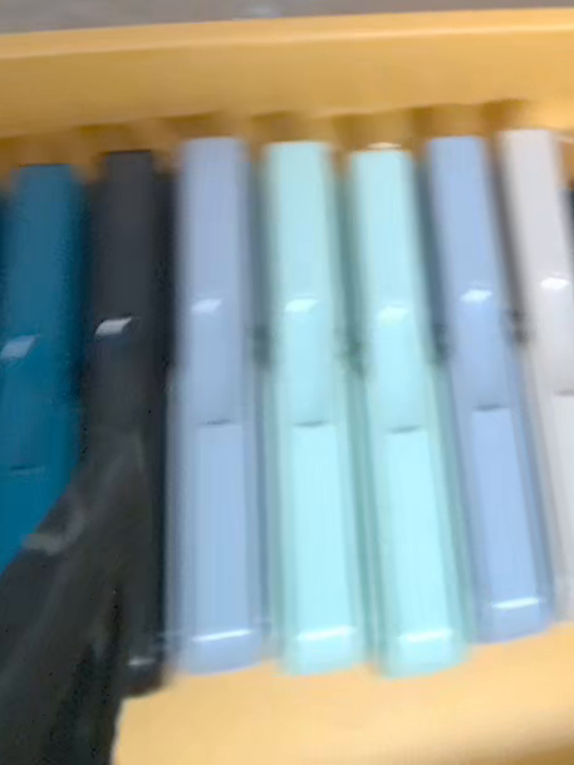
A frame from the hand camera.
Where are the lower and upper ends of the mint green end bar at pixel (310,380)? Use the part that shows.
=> (325,672) and (298,141)
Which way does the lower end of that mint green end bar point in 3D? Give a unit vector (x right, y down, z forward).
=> [0.08, 1.00, 0.02]
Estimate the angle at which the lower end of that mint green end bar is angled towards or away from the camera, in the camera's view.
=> 1° away from the camera
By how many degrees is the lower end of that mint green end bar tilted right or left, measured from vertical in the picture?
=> 3° right
